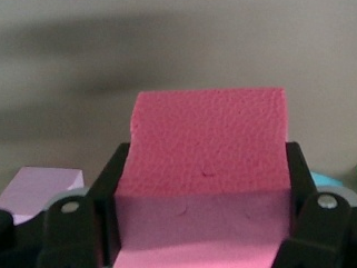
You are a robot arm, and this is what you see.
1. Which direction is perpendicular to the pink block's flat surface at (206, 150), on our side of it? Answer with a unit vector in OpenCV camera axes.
[-0.06, -0.82, -0.58]
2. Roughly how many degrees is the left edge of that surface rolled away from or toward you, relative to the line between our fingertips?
1° toward
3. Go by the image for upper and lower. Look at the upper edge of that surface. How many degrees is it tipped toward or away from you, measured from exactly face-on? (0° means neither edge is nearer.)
53° away
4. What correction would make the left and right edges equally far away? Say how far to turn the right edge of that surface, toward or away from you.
turn it 3° away from me
